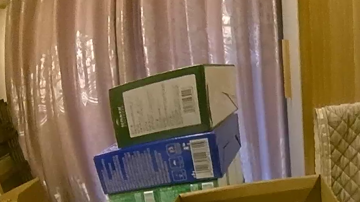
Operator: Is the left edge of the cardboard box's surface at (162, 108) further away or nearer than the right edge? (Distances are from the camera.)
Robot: further away
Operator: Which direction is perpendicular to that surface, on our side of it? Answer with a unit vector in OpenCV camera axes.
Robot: x=-0.35, y=0.12, z=-0.93
